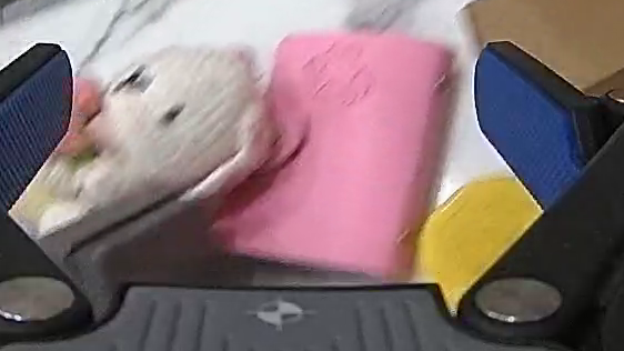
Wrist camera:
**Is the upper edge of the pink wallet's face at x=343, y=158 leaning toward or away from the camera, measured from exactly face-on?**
away

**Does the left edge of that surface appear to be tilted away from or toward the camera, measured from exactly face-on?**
away

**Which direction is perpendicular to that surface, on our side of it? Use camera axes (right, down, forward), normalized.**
(-0.31, -0.48, -0.82)

